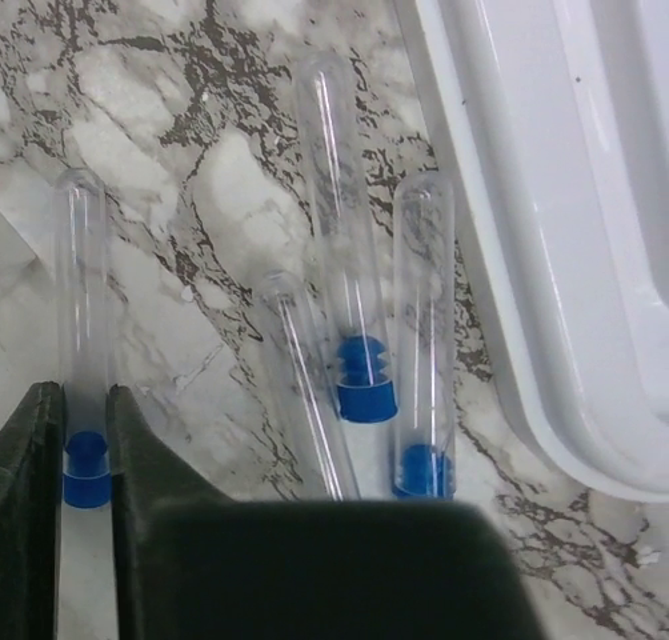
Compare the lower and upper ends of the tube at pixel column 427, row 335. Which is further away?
lower
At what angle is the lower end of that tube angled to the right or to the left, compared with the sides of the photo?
0 degrees
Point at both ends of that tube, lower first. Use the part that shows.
column 427, row 500 and column 425, row 172
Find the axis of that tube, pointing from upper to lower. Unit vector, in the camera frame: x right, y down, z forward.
(0.03, 0.98, 0.17)
